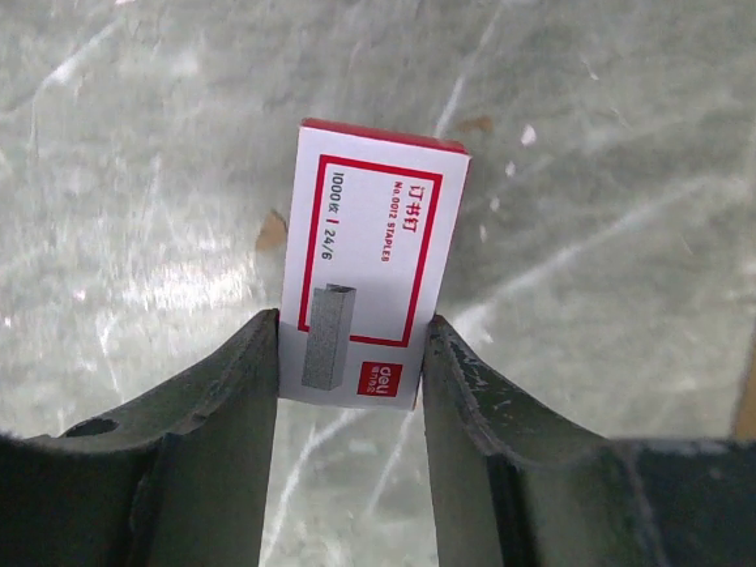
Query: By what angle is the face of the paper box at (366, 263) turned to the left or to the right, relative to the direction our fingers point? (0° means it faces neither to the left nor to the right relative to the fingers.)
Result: 2 degrees to the right
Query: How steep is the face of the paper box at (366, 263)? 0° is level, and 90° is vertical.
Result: 2 degrees
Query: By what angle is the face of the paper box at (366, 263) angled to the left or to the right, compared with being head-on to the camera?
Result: 1 degree to the right
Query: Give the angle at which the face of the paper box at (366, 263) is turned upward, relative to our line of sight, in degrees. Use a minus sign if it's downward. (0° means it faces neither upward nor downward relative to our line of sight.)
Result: -24
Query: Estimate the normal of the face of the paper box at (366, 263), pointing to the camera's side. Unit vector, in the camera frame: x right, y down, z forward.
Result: (0.03, 0.44, -0.90)
